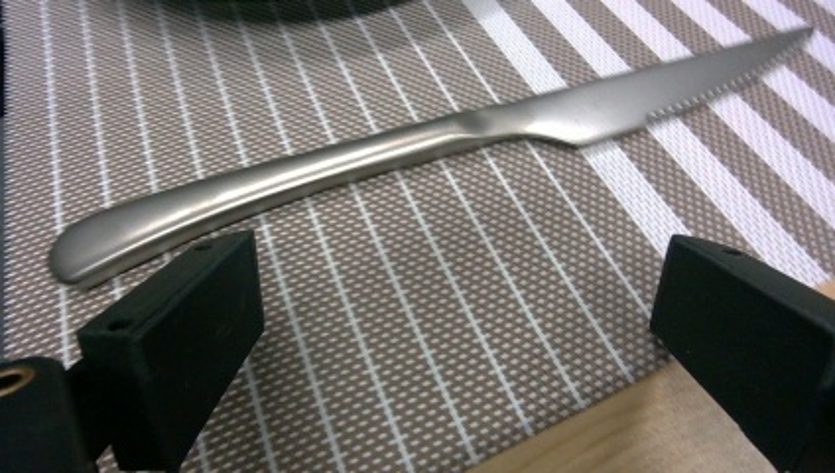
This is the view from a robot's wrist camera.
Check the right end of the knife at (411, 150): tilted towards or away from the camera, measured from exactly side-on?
Away from the camera
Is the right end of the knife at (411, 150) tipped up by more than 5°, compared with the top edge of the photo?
Yes
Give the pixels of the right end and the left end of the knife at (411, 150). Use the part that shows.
(811, 47) and (40, 246)
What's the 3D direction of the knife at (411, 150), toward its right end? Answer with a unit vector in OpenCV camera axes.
[0.95, -0.27, 0.14]
